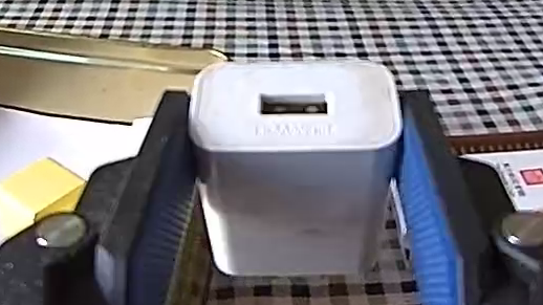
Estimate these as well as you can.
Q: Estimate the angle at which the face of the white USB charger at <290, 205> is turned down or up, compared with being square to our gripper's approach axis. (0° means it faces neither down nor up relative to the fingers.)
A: 18° down
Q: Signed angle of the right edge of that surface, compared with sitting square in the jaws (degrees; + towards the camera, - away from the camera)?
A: 0
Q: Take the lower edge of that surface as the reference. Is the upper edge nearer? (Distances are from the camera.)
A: yep
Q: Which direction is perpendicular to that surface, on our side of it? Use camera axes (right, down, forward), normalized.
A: x=-0.01, y=0.78, z=-0.62
